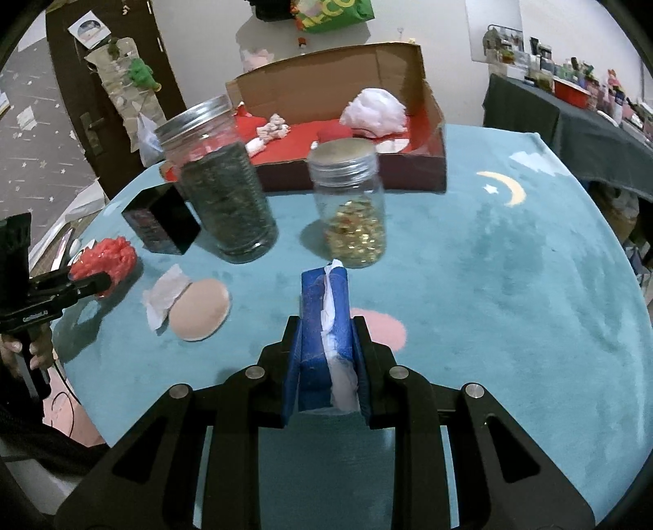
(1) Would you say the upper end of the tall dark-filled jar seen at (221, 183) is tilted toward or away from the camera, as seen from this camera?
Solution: Toward
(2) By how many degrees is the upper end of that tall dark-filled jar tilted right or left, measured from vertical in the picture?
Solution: 25° left
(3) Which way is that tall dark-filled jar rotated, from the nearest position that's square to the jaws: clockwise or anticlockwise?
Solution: Anticlockwise
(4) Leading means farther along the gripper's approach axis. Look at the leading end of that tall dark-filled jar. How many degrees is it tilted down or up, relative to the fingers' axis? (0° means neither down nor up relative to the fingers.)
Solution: 60° down
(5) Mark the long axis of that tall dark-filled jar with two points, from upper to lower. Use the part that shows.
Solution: (189, 108) and (257, 258)
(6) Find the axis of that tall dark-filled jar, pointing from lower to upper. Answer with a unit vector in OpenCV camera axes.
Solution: (-0.19, -0.68, -0.71)
